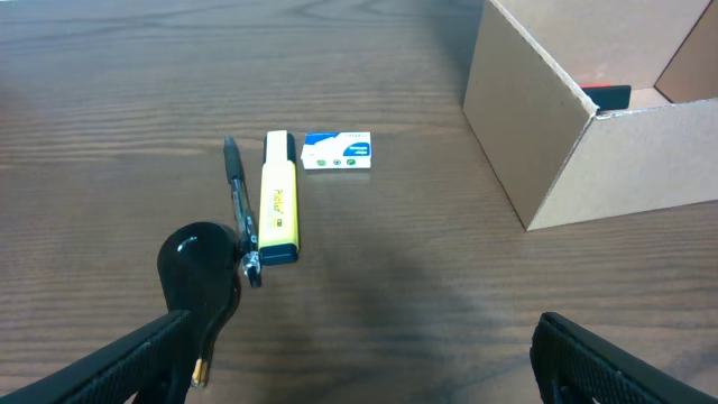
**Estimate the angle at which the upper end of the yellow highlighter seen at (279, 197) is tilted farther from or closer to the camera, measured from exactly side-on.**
Farther from the camera by 40 degrees.

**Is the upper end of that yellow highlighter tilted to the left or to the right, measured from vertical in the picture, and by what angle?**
To the left by 1 degree.

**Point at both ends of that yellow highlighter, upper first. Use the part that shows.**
(278, 130) and (280, 264)

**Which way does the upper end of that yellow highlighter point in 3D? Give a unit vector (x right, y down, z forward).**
x=-0.14, y=-0.79, z=0.60

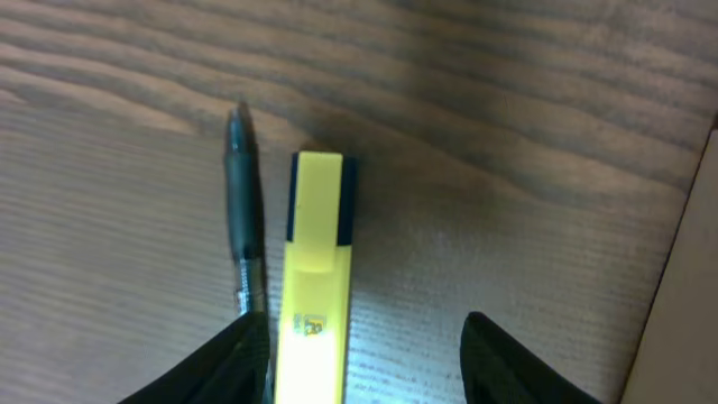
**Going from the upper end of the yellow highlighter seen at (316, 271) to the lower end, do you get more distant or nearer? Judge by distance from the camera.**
More distant.

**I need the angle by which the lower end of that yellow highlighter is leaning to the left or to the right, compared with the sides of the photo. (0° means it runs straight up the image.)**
To the left by 3 degrees.

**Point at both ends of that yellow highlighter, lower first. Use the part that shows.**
(309, 403) and (323, 152)

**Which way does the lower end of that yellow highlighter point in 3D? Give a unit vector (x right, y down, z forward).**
x=-0.06, y=0.99, z=0.08

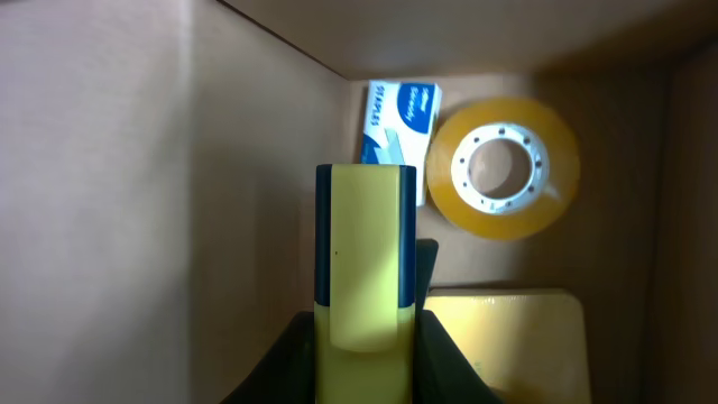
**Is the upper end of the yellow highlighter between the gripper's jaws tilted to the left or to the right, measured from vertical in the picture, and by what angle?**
0 degrees.

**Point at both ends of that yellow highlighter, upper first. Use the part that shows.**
(364, 165) and (365, 403)

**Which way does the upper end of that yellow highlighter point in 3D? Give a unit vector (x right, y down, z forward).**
x=-0.01, y=-1.00, z=0.07

